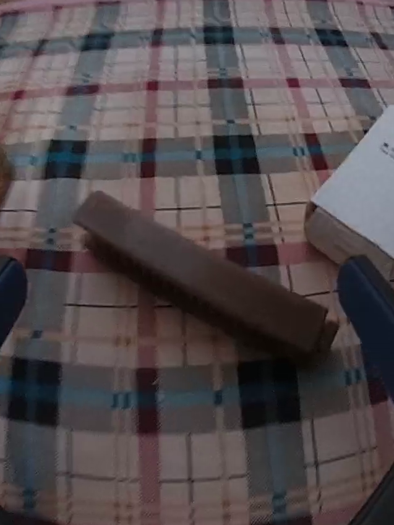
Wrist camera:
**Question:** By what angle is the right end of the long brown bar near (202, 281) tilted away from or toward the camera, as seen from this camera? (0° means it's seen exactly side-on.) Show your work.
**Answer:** Ends: right (331, 344); left (76, 208)
Axis, left to right (right, down, forward): [0.86, 0.47, -0.20]
Result: toward by 11 degrees

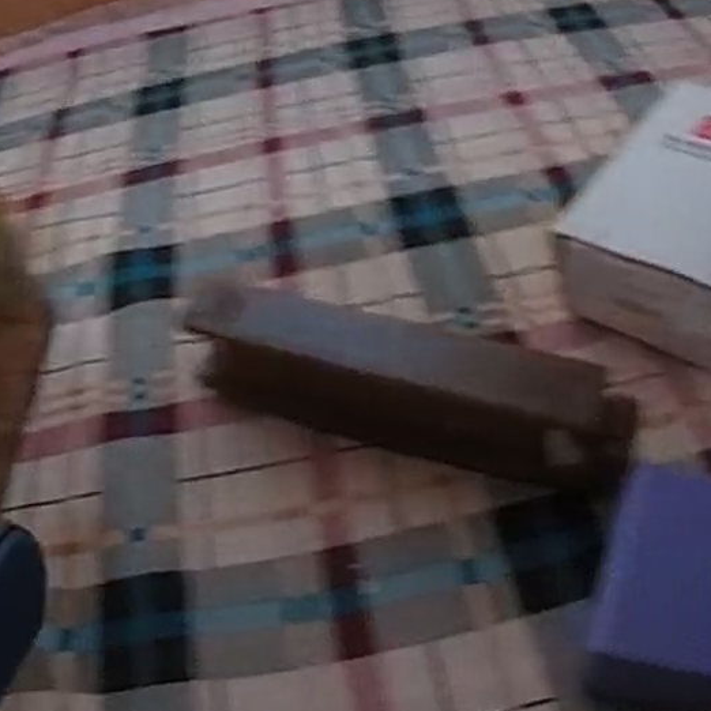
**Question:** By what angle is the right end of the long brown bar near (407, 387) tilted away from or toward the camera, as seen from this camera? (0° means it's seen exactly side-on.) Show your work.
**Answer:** Ends: right (634, 447); left (181, 323)
Axis, left to right (right, down, forward): [0.90, 0.24, -0.37]
Result: toward by 19 degrees

